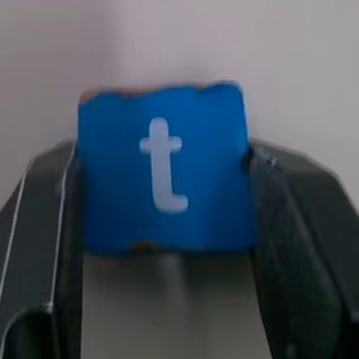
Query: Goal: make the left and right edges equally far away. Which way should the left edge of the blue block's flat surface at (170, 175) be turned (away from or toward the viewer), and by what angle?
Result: 0 deg
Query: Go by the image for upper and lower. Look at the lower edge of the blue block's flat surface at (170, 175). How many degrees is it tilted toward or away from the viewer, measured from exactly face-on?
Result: 12 deg toward
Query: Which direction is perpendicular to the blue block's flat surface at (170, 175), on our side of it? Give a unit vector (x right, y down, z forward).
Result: x=0.02, y=-0.21, z=-0.98
